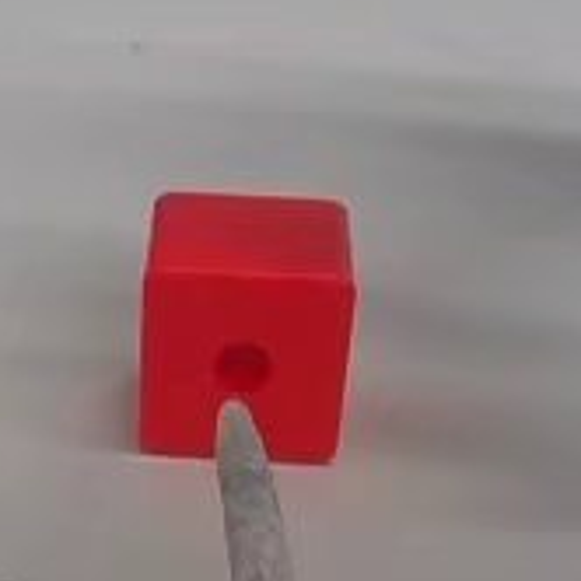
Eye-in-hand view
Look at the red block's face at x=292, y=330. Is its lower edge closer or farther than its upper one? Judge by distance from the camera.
Farther
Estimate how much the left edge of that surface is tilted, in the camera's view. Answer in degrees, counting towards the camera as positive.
2
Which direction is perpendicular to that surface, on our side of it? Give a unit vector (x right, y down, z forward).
[0.03, 0.37, -0.93]
